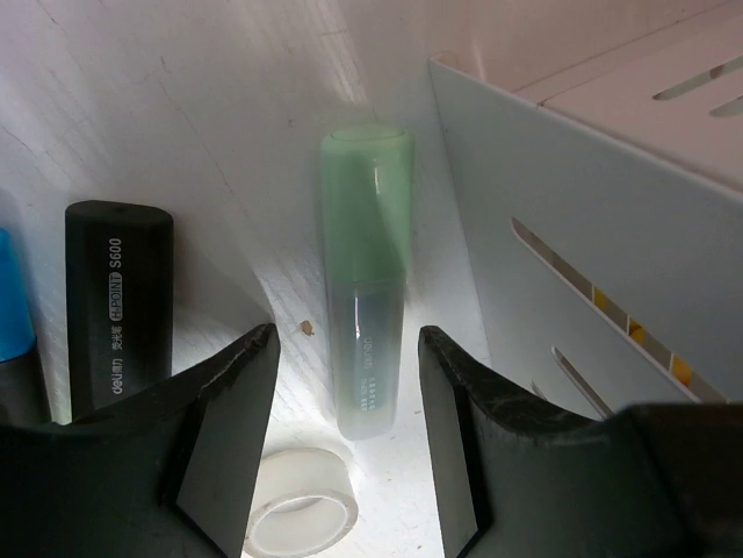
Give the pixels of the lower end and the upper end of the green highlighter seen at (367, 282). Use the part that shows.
(360, 439) and (374, 125)
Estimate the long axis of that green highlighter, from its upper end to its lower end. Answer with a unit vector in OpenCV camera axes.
x=-0.04, y=0.74, z=0.67
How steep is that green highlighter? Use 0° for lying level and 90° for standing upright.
9°
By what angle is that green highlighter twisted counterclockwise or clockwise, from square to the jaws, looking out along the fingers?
clockwise by 2°
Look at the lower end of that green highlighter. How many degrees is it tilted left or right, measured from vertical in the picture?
left by 3°
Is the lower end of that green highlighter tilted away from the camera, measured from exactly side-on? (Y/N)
Y
